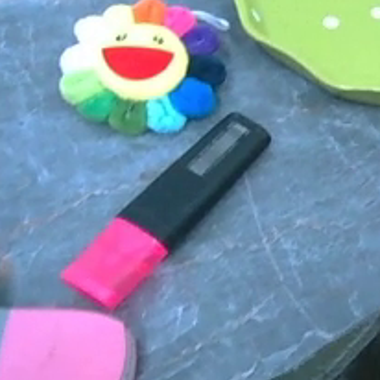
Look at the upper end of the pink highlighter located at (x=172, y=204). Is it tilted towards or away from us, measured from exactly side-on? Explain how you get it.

Ends: upper (x=255, y=121); lower (x=83, y=295)
Axis, lower to upper (right, down, forward): [0.63, -0.70, 0.32]
Result: Away.

